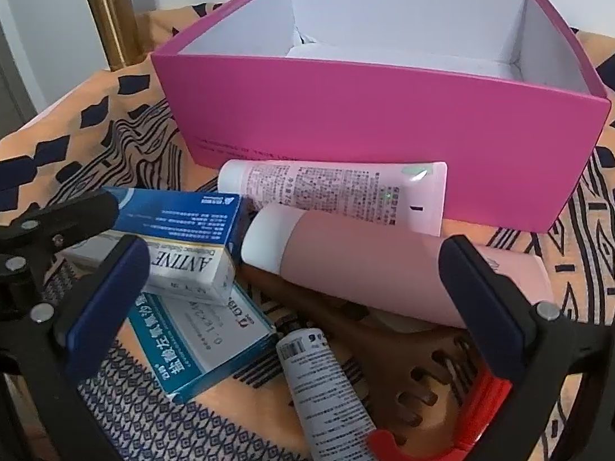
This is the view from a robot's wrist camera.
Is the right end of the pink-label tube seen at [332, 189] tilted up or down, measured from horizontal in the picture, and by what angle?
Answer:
7 degrees down
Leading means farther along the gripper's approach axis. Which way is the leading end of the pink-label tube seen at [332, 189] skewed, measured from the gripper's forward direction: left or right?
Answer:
left
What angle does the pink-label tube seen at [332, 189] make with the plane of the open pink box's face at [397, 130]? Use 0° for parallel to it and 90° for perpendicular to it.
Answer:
4 degrees
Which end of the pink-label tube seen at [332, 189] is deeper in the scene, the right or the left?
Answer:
left
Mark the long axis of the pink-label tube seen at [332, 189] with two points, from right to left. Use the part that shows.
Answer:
[444, 200] and [219, 174]
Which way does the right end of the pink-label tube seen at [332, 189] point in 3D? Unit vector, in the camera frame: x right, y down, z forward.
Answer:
[0.93, 0.16, -0.33]
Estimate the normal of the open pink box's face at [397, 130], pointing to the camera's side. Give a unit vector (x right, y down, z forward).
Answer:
[-0.38, 0.78, -0.50]
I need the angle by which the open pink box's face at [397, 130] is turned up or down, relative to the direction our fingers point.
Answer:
28 degrees down
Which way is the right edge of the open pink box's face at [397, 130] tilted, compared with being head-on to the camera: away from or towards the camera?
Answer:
towards
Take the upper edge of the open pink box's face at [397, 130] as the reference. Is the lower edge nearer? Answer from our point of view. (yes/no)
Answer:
no
